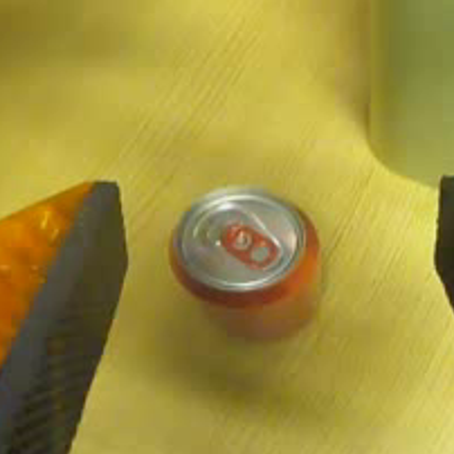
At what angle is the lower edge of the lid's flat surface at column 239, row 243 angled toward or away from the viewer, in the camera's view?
toward the viewer by 7 deg
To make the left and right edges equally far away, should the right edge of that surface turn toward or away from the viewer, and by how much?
turn it away from the viewer by 4 deg
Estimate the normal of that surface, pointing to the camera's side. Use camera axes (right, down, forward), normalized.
(-0.09, -0.14, -0.99)
